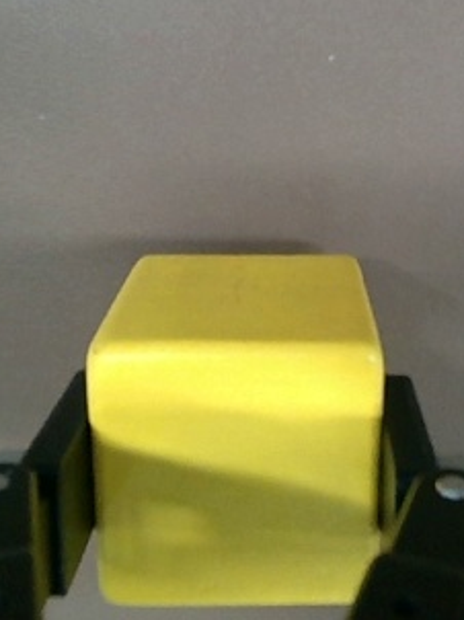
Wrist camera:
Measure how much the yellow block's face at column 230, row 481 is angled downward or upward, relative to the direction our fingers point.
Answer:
0°
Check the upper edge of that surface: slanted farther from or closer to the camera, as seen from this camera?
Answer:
closer
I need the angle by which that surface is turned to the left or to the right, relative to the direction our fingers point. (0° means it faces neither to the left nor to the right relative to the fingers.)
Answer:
2° right
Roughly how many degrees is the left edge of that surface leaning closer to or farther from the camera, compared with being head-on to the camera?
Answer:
3° farther
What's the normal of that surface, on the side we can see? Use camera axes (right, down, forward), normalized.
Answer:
(-0.04, 0.33, -0.94)
